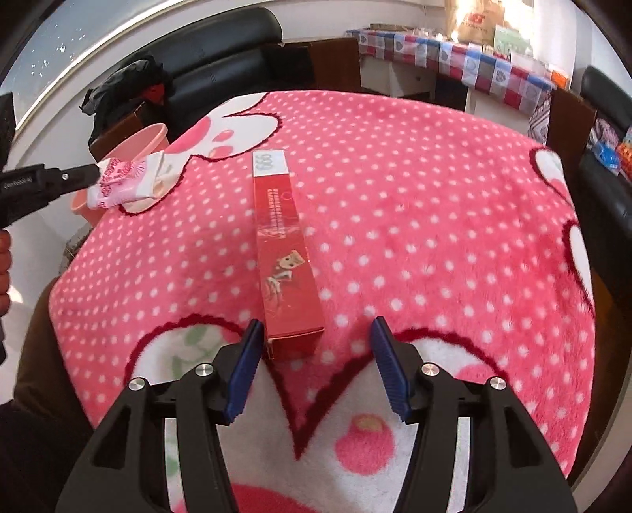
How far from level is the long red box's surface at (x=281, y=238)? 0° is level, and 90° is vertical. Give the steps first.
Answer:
Normal (right, down, forward): x=0.04, y=-0.60, z=-0.80
Up: x=-0.14, y=-0.56, z=-0.82
Result: 11 degrees
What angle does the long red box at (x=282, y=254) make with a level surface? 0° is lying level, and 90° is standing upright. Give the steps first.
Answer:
Ends: upper (x=268, y=150); lower (x=300, y=358)
Axis, lower to upper (right, down, forward): x=-0.20, y=-0.79, z=0.57
Up: x=-0.14, y=-0.56, z=-0.82
Result: 0 degrees
